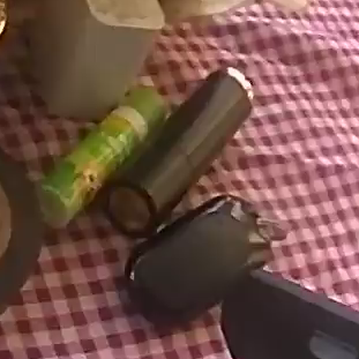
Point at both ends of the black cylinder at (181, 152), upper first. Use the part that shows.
(242, 74) and (116, 228)
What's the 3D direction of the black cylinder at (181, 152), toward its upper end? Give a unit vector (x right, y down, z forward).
x=0.50, y=-0.56, z=0.66
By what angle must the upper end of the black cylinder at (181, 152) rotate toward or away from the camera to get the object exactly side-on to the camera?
Turn it toward the camera by 44°
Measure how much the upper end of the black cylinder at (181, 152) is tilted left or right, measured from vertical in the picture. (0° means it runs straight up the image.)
Right by 39°
